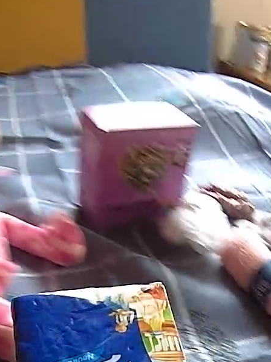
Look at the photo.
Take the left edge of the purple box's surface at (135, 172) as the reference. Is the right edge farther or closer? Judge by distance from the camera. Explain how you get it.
Normal (right, down, forward): (0.42, 0.50, -0.76)
Result: farther
